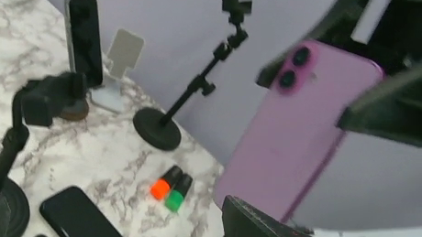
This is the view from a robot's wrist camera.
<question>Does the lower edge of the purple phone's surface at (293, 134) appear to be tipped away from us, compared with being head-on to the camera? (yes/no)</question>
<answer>No.</answer>
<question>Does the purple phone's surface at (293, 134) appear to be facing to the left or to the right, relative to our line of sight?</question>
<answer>Left.</answer>
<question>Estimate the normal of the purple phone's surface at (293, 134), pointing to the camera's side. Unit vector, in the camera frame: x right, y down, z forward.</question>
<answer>[-0.72, -0.22, -0.66]</answer>
